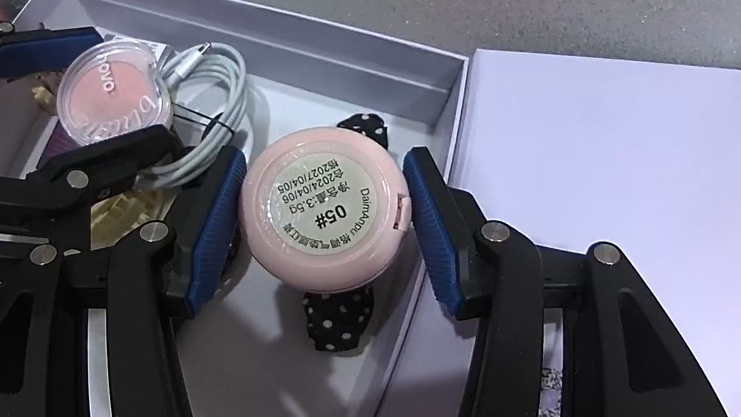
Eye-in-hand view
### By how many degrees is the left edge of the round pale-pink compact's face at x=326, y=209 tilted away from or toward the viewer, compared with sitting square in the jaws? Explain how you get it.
Normal (right, down, forward): x=0.00, y=-0.23, z=-0.97
Line between the fingertips: x=0.99, y=-0.02, z=0.11
Result: Away from the viewer by 6°

